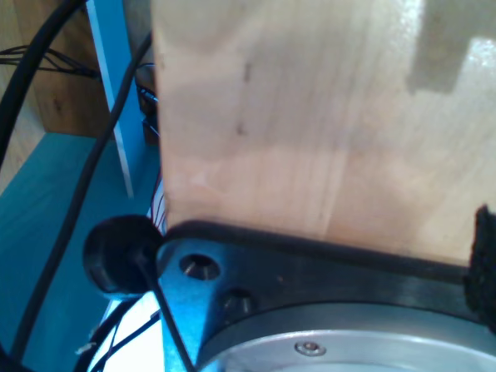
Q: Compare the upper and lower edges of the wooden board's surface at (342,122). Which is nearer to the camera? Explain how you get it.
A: Normal (right, down, forward): x=-0.14, y=0.66, z=-0.74
Result: Upper
